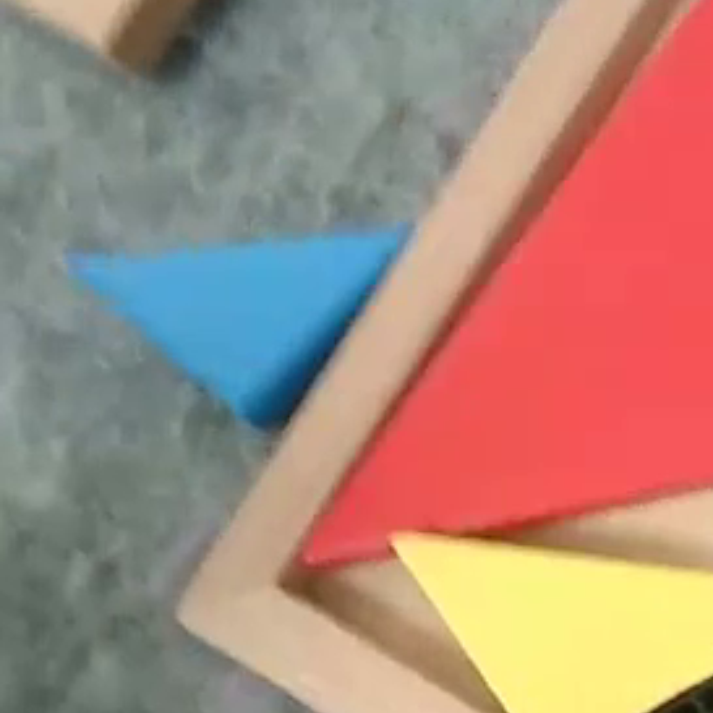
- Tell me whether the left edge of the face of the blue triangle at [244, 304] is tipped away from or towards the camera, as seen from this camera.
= Away from the camera
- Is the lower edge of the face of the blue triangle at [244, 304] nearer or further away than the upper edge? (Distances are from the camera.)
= Nearer
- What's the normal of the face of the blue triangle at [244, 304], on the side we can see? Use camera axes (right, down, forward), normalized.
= x=-0.41, y=-0.32, z=-0.85
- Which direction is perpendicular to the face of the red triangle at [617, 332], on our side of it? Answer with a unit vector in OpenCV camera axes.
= x=-0.43, y=-0.29, z=-0.85
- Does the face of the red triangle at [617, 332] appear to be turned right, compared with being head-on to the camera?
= No
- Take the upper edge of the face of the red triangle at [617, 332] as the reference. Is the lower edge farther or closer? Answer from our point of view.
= Closer
